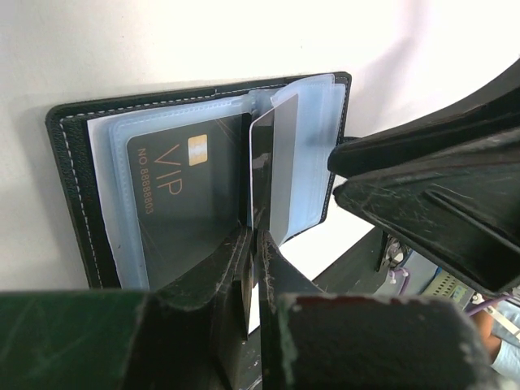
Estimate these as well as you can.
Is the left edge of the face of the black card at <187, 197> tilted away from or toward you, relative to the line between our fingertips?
Toward

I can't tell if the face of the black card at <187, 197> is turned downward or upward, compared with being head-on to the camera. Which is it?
Down

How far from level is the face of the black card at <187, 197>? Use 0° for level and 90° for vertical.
1°

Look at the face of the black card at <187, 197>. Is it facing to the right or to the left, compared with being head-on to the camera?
Right

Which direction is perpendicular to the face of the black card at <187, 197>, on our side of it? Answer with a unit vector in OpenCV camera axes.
(0.69, 0.39, -0.61)

